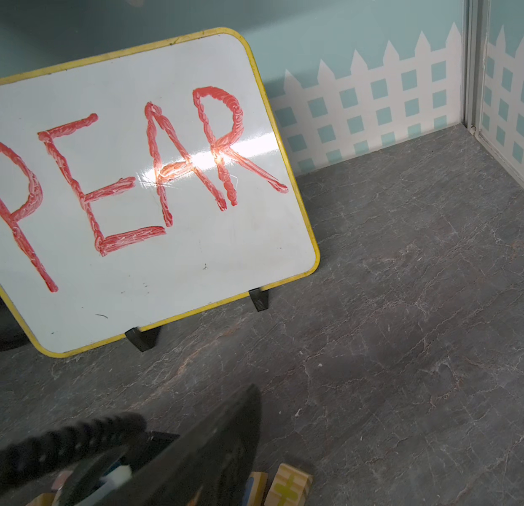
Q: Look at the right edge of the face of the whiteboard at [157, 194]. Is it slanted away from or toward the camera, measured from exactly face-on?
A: toward
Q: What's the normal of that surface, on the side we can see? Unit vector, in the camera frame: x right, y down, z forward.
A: (-0.25, 0.25, -0.94)
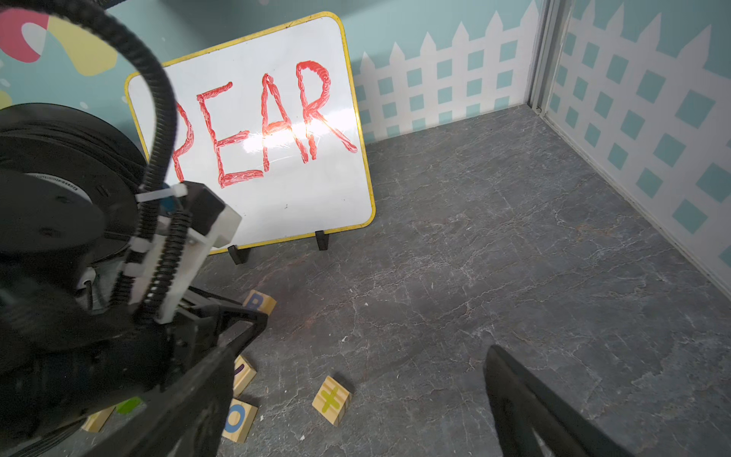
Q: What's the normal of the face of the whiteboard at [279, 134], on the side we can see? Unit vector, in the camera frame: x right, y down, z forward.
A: (-0.09, 0.25, -0.96)
